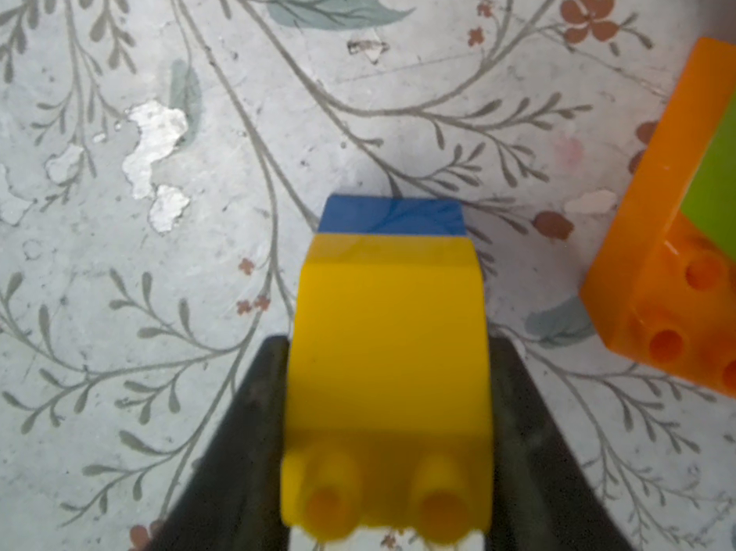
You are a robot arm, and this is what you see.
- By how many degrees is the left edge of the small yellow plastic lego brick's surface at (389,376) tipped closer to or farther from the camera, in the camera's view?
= 1° farther.
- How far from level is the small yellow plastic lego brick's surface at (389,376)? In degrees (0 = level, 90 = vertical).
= 37°.
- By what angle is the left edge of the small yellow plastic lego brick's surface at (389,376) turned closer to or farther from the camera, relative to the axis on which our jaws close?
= 1° farther.
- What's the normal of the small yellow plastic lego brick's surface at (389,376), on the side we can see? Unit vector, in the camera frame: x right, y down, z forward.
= x=-0.06, y=-0.11, z=-0.99
